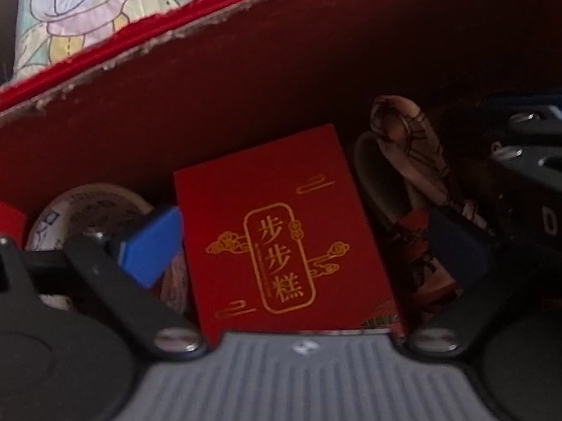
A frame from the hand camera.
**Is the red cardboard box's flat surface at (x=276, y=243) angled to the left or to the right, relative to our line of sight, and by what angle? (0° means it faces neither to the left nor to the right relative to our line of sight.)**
to the left by 11 deg

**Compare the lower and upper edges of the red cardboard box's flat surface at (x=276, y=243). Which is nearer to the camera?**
the lower edge

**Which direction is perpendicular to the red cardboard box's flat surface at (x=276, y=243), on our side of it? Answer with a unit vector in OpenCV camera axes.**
x=-0.17, y=-0.27, z=-0.95

